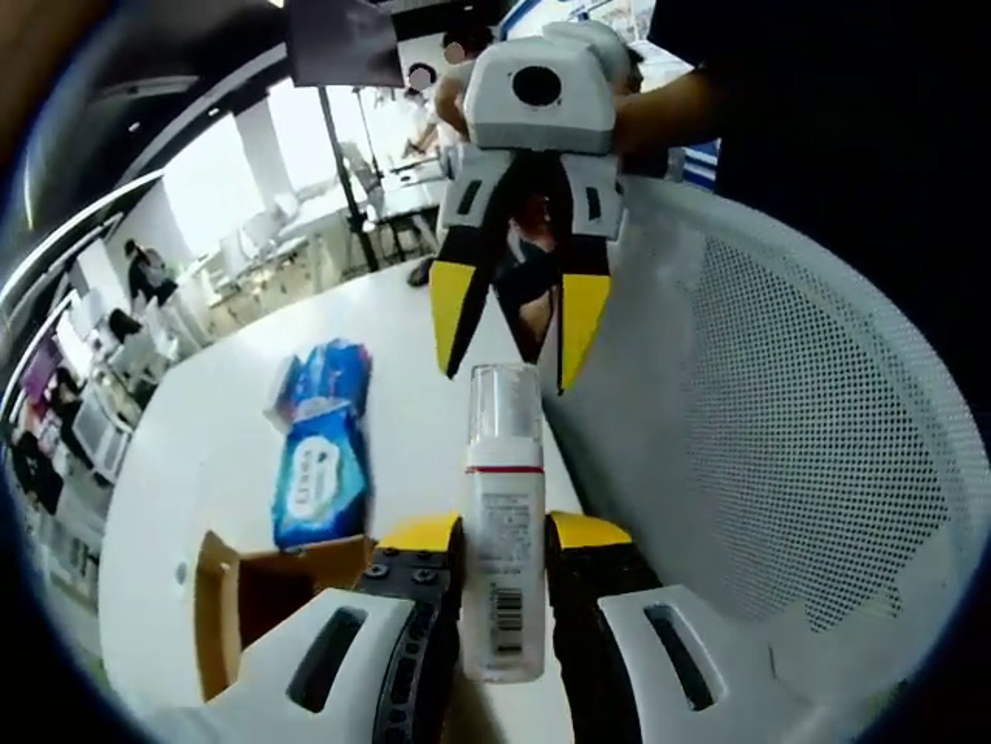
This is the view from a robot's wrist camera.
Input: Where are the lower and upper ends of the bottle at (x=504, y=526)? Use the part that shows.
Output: (x=501, y=682) and (x=507, y=364)
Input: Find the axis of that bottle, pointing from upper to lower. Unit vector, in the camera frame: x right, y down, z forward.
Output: x=-0.03, y=0.88, z=-0.48
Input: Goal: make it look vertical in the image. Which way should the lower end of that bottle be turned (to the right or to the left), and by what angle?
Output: Turn it 1 degree right
